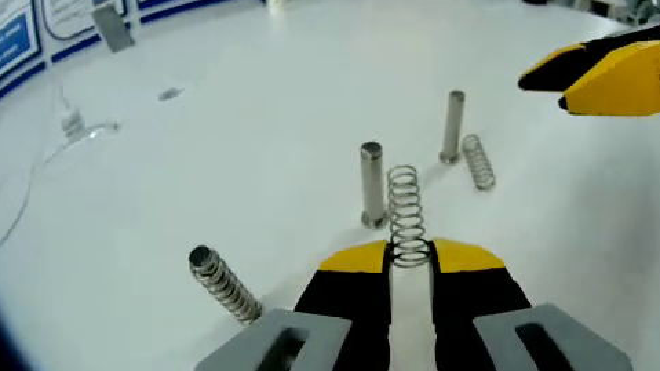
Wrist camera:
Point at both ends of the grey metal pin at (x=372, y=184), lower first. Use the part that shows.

(x=375, y=226) and (x=370, y=141)

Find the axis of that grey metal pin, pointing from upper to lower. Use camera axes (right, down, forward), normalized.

x=0.12, y=0.72, z=0.68

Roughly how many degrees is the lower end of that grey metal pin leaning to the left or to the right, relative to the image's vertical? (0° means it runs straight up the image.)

to the right by 3°

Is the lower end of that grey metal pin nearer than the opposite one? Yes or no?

no

